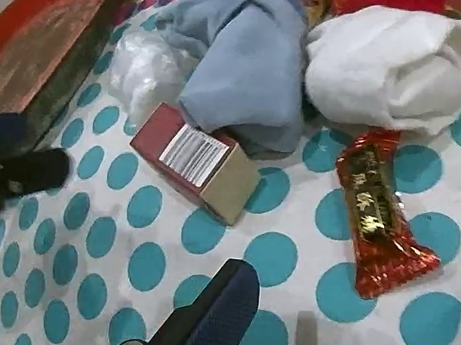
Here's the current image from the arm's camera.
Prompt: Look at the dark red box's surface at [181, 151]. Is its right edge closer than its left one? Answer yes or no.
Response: Yes

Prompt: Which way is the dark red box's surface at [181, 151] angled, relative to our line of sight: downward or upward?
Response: Up

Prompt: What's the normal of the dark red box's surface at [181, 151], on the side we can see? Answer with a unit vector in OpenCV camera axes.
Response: [-0.44, -0.48, -0.76]

